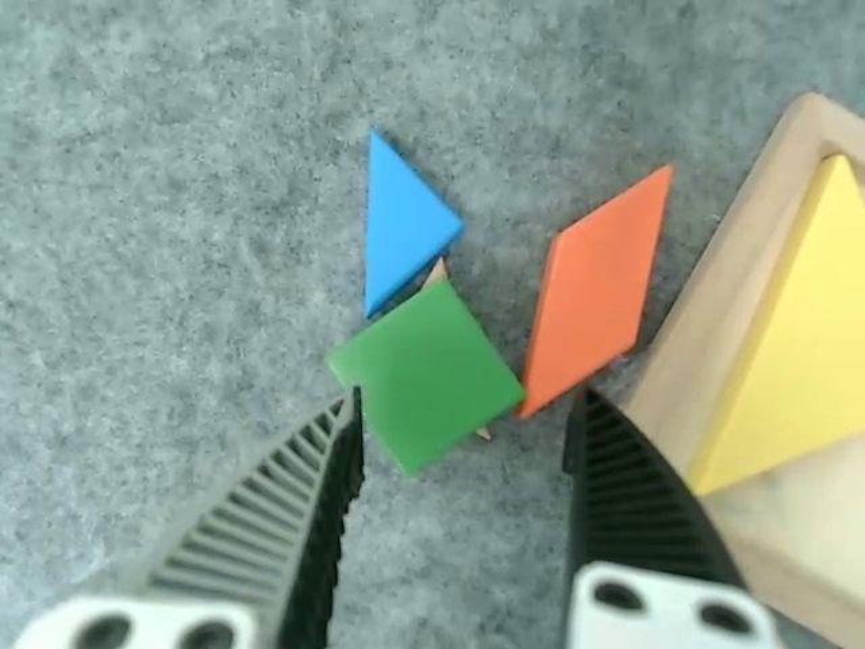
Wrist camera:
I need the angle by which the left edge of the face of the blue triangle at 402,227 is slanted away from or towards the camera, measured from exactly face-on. Away by 3°.
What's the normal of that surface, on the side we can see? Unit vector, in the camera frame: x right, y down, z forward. x=0.00, y=-0.01, z=-1.00
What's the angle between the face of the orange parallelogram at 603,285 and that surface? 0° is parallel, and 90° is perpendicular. 3°.
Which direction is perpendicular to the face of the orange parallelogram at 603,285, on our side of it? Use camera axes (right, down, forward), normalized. x=0.03, y=0.03, z=-1.00
